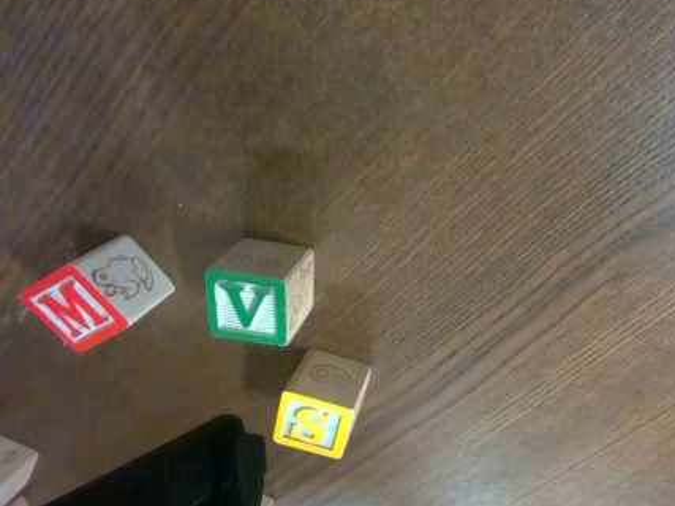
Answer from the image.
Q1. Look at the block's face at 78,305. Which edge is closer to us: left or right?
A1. Right

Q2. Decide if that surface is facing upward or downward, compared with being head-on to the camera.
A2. Down

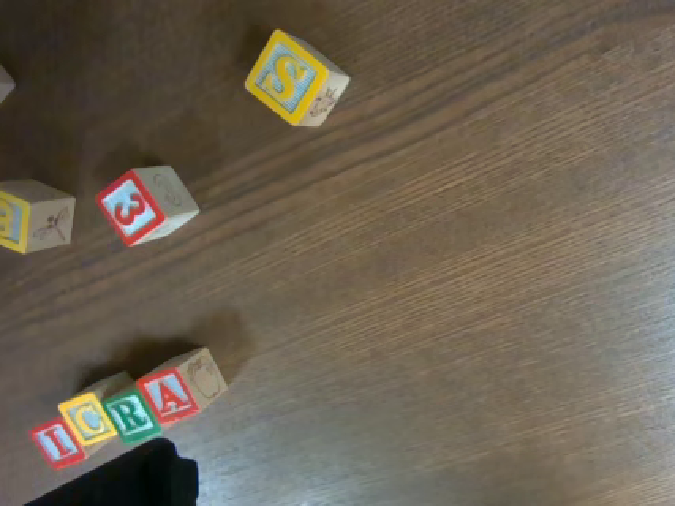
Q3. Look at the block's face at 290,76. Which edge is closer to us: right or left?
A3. Right

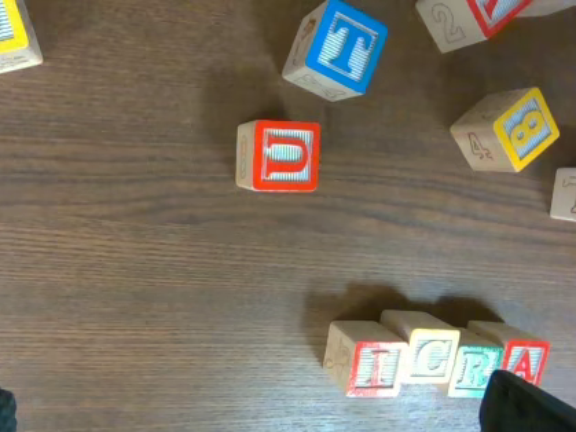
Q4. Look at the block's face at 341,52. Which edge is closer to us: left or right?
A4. Left

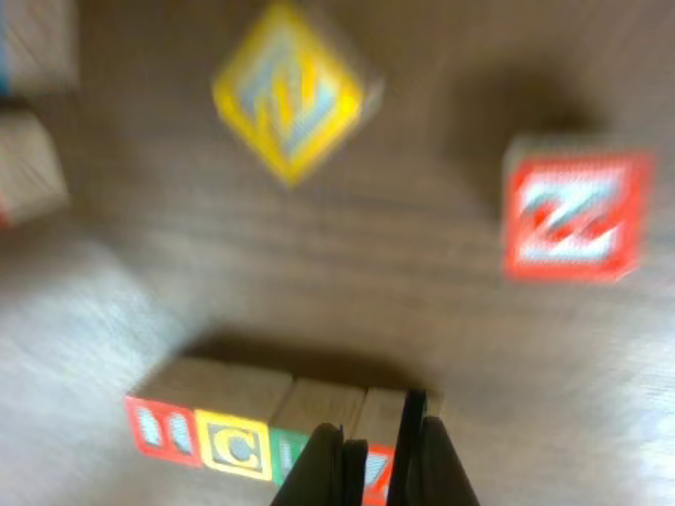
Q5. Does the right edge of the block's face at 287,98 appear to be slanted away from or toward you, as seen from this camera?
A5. Toward

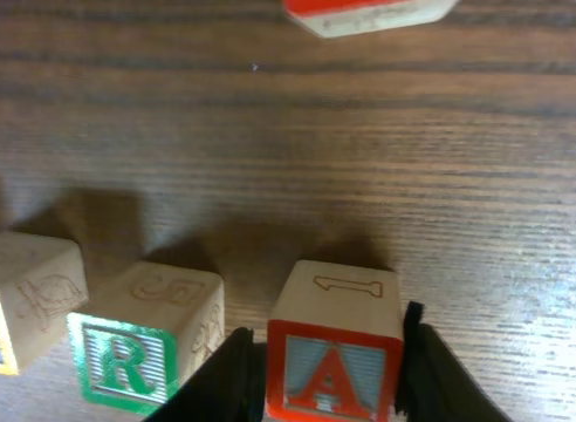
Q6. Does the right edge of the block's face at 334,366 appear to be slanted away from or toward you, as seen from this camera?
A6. Toward

